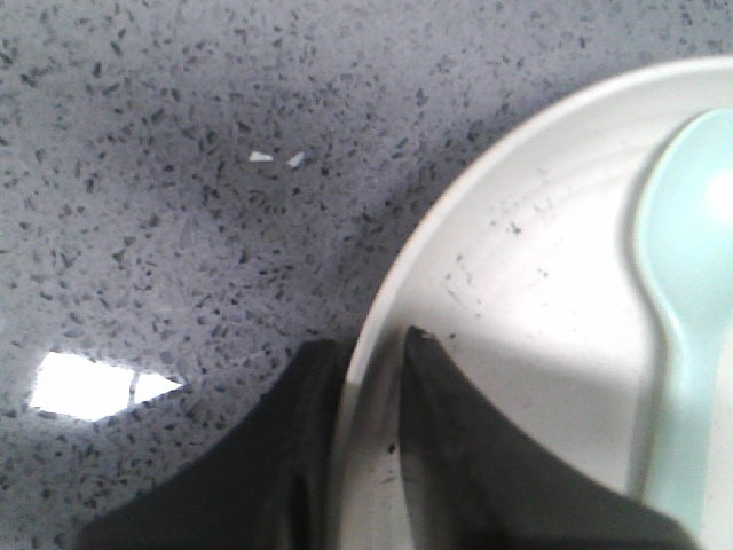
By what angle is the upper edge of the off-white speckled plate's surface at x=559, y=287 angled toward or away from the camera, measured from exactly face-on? 4 degrees toward.
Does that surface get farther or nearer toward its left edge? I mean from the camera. Nearer.
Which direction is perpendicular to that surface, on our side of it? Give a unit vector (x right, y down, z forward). x=0.15, y=0.05, z=-0.99
